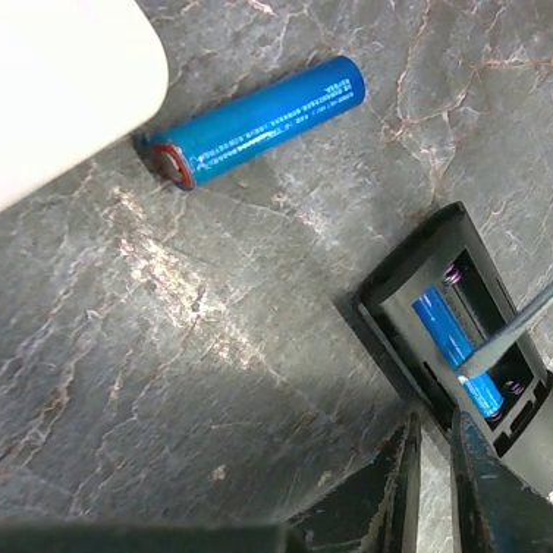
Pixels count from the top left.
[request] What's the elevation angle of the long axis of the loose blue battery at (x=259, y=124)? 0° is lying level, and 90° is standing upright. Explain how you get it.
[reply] Ends: left (x=153, y=175); right (x=362, y=74)
Axis, right to left (right, down, forward): (-0.77, 0.52, -0.36)
Up: (0.46, 0.04, -0.89)
Result: 0°
